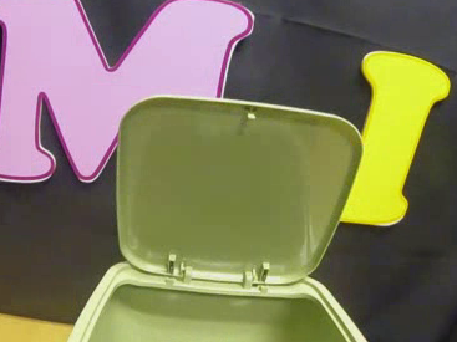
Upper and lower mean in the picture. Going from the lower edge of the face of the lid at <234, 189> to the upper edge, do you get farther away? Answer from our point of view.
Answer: Nope
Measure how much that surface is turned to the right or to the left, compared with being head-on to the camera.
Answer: Right by 2°
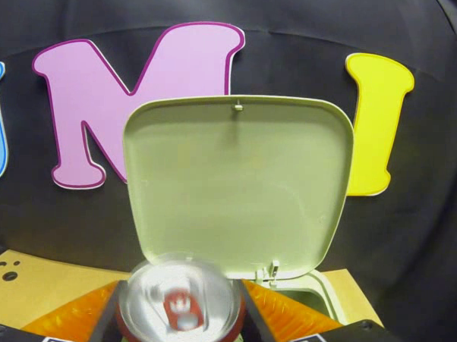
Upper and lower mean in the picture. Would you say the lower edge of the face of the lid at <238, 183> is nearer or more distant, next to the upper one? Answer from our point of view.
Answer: More distant
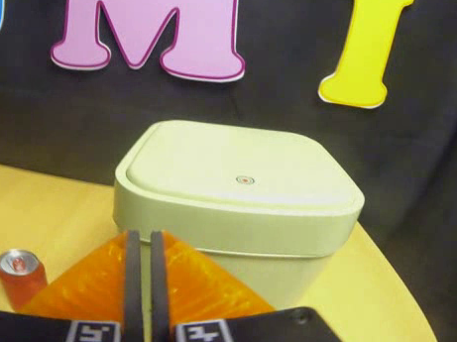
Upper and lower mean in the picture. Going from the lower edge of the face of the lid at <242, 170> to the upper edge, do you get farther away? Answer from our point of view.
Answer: Yep
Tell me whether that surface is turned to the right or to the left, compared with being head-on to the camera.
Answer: Right
